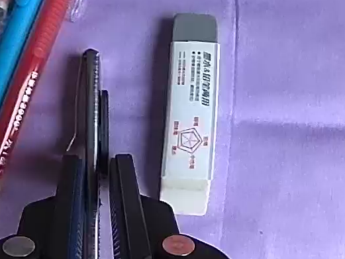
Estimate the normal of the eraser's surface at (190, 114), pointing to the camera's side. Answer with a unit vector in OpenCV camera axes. x=0.01, y=-0.13, z=-0.99
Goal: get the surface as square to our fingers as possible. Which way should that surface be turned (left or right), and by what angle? turn it right by 12 degrees
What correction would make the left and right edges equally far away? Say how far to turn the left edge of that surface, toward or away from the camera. turn it away from the camera by 3 degrees
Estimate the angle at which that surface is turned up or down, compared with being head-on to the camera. up by 10 degrees
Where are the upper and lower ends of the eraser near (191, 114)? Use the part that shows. (196, 13) and (183, 213)
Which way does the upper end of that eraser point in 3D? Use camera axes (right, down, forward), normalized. x=0.07, y=-0.99, z=0.13
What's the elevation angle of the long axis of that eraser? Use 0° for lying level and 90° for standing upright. 2 degrees
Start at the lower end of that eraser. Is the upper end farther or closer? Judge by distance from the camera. farther
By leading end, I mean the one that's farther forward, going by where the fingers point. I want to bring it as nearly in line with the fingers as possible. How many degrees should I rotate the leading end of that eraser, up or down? turn it down by 59 degrees
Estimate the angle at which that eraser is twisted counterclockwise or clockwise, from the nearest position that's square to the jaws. clockwise by 7 degrees
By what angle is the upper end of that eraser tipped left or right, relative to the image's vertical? right by 4 degrees
